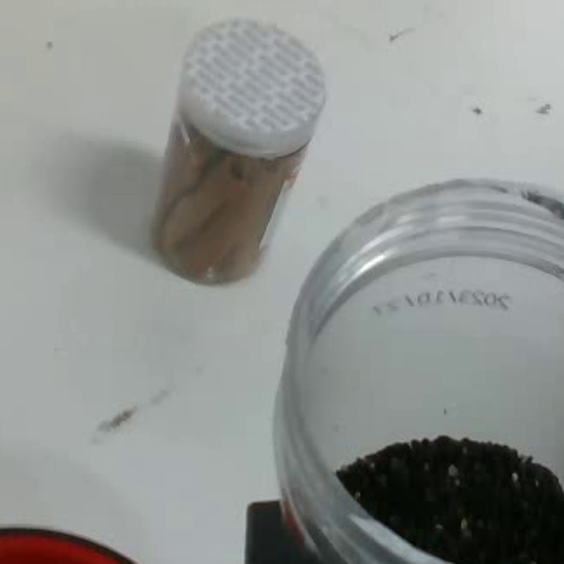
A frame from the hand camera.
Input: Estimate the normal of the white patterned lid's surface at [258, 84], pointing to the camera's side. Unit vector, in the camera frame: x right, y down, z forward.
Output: (0.25, -0.53, -0.81)
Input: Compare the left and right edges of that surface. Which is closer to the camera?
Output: Left
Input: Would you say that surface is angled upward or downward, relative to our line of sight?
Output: Up
